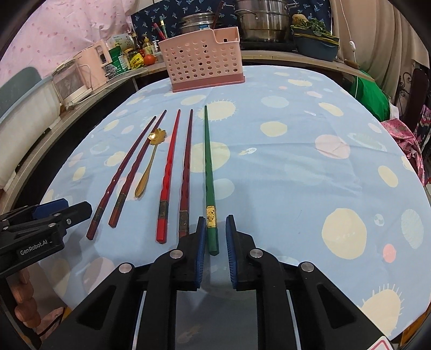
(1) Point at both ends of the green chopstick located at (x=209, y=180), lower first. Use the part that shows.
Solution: (x=214, y=255) and (x=205, y=105)
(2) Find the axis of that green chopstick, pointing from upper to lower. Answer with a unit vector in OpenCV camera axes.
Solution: (0.07, 0.72, -0.69)
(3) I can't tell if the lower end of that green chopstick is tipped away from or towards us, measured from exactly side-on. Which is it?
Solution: Towards us.
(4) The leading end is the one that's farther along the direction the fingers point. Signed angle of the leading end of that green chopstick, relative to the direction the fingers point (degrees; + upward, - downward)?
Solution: 33
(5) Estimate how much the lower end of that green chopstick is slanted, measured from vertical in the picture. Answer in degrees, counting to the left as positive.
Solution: -3
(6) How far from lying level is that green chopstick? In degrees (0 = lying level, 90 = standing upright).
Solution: 1°.
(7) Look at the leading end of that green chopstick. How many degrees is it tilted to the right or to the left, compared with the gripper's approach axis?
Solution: 5° to the left.
